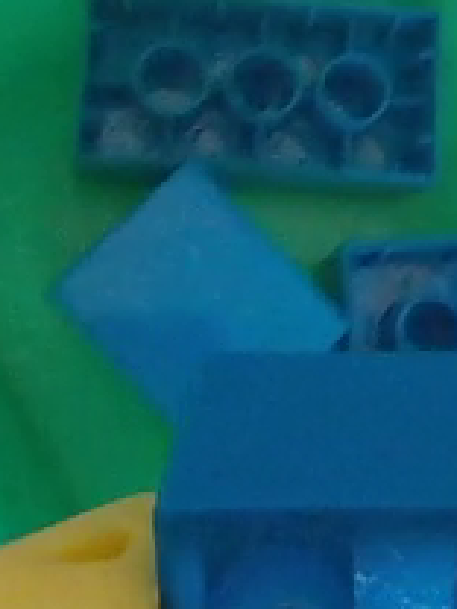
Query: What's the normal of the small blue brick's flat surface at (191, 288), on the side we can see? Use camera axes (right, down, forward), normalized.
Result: [0.10, -0.04, -0.99]
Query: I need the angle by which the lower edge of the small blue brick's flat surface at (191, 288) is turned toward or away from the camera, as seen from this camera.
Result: Toward by 3 degrees.
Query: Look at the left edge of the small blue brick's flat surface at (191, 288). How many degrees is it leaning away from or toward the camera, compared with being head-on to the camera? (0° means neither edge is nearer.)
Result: Toward by 4 degrees.
